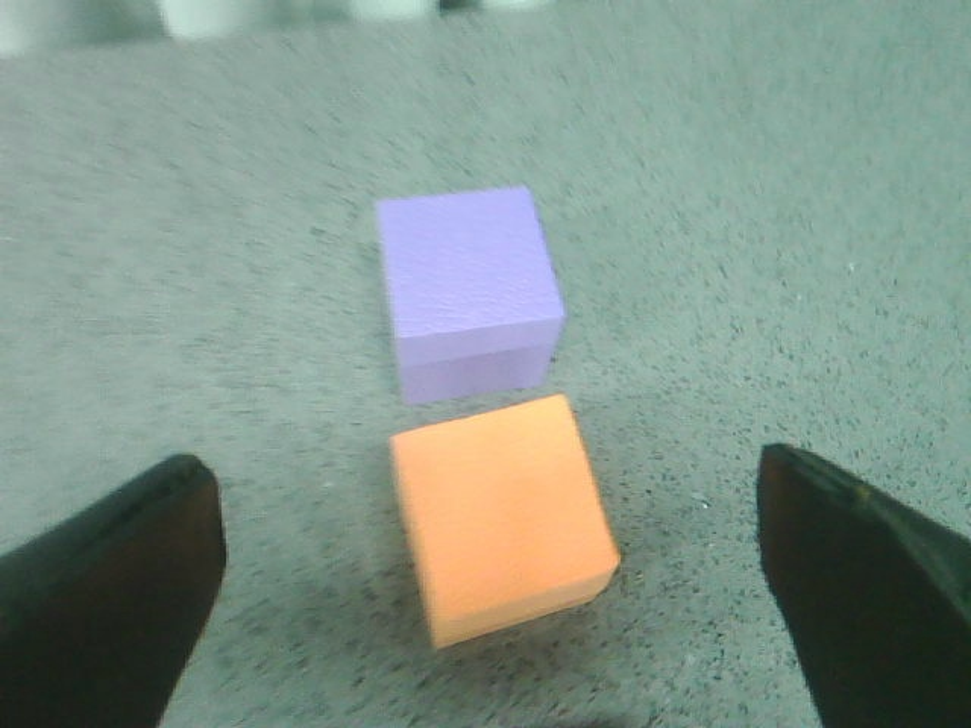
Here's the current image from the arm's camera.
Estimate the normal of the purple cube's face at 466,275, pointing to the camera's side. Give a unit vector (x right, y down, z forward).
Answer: x=0.07, y=-0.41, z=-0.91
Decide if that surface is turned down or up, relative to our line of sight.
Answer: Up.
